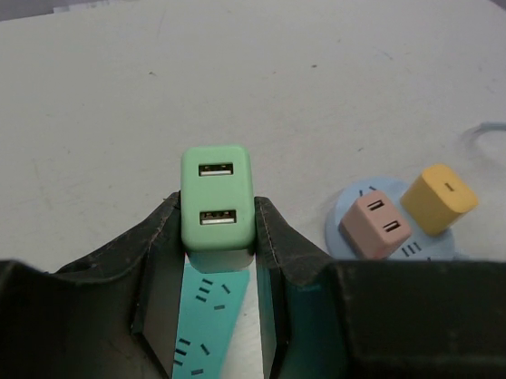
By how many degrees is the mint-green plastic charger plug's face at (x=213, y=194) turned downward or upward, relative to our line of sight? Up by 22 degrees.
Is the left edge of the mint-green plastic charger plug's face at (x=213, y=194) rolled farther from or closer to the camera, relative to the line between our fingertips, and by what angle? Closer by 1 degree.
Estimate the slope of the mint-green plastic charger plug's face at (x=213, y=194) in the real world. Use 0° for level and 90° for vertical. 10 degrees.
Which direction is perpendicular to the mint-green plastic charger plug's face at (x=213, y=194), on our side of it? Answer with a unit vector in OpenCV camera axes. x=0.05, y=-0.39, z=-0.92
